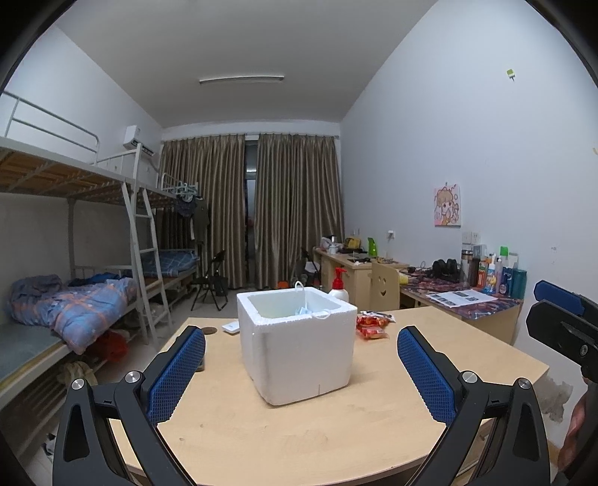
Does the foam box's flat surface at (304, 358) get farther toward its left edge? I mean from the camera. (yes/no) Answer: No
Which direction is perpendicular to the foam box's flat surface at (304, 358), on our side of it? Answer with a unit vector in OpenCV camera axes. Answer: x=0.33, y=0.03, z=-0.94
